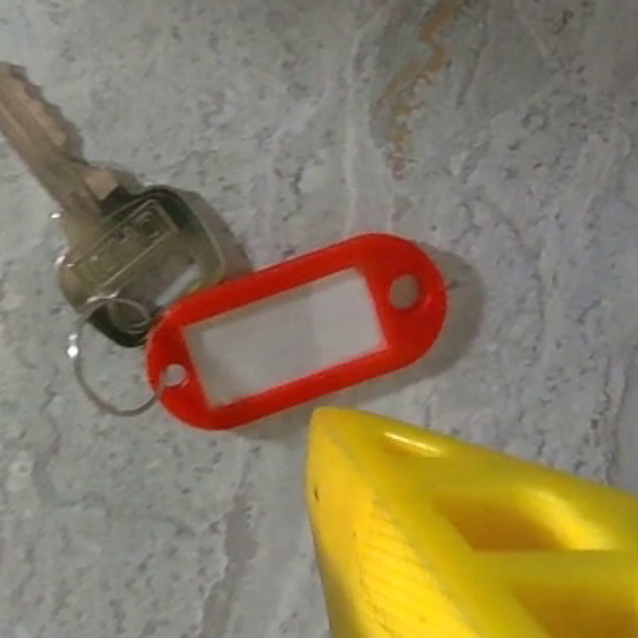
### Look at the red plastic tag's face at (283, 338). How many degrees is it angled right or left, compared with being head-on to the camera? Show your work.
Normal (right, down, forward): x=0.26, y=0.23, z=-0.94
Result: 13° right

